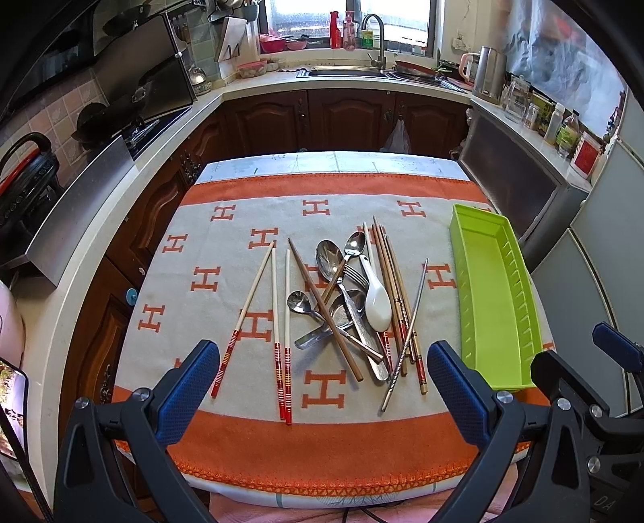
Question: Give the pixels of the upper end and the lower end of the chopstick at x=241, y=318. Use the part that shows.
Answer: x=273, y=240 and x=213, y=397

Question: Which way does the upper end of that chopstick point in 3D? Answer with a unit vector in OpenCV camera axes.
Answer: (0.22, -0.78, 0.59)

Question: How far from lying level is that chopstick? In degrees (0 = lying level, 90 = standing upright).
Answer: 1°.

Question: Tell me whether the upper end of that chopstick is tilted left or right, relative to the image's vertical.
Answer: Right.

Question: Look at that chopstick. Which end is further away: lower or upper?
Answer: Upper.

